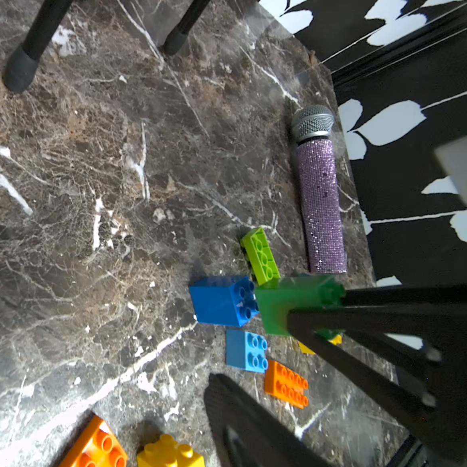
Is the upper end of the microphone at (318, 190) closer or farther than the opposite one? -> farther
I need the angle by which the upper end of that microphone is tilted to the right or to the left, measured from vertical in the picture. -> 5 degrees left
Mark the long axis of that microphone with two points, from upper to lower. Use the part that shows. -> (310, 105) and (326, 273)
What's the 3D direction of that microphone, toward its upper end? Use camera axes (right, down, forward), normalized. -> [-0.04, -0.98, 0.17]
